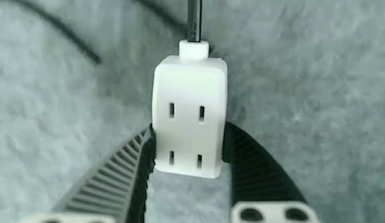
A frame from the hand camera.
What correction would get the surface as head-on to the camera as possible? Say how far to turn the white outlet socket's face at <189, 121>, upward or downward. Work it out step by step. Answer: Normal (right, down, forward): [-0.18, 0.37, -0.91]
Result: Turn it up by 24°.
